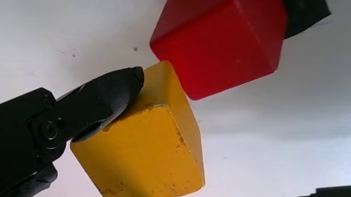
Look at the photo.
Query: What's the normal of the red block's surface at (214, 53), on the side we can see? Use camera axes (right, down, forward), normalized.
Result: [-0.26, 0.69, -0.67]
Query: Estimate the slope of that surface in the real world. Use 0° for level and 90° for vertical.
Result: 3°.
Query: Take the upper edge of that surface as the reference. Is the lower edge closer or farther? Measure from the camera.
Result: Farther.
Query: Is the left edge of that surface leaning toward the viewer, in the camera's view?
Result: No.
